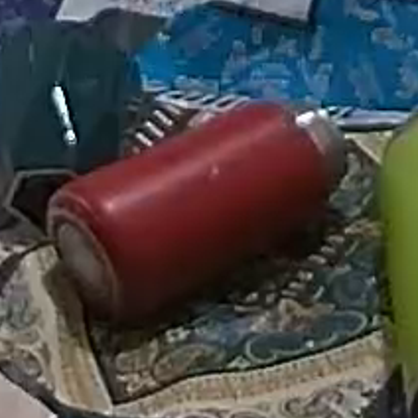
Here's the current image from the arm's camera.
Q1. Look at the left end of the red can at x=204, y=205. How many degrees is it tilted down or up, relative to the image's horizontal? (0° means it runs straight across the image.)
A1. 28 degrees down.

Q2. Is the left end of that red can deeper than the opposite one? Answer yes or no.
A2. No.

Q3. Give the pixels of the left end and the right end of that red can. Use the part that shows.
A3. x=66, y=275 and x=340, y=130

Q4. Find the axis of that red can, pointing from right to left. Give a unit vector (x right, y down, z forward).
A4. [-0.78, 0.45, -0.44]

